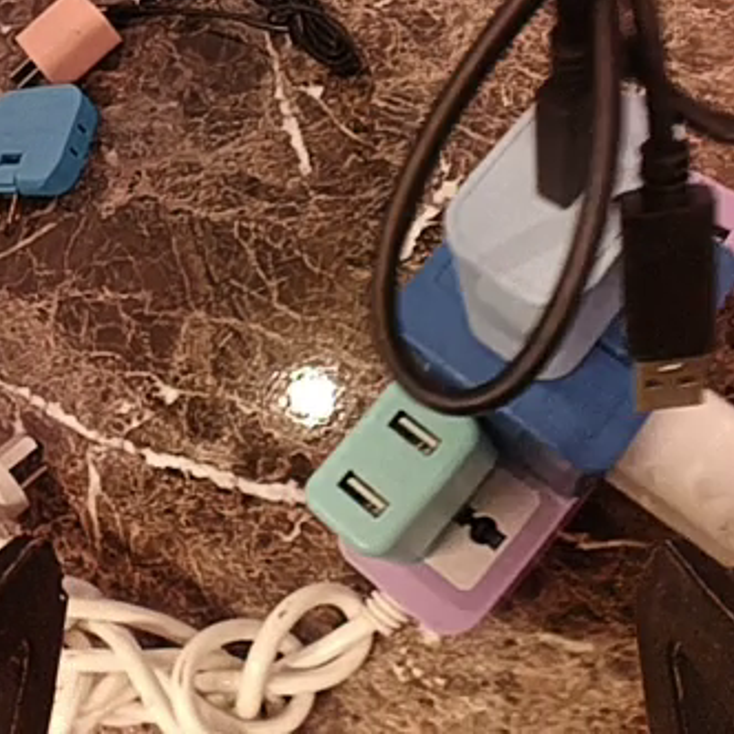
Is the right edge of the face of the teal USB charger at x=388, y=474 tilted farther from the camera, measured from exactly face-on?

Nope

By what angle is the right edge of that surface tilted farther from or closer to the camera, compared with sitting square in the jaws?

16° closer

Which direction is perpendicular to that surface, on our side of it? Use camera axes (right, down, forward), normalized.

x=-0.27, y=-0.27, z=-0.93

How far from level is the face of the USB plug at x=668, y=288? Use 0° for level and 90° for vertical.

56°

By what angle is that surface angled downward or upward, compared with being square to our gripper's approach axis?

2° down

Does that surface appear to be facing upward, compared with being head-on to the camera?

Nope

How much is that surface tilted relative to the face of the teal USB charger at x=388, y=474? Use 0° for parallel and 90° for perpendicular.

55°

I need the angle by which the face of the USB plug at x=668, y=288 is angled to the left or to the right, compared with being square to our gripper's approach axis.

10° left

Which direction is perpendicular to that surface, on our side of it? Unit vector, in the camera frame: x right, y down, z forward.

x=-0.15, y=0.63, z=-0.76

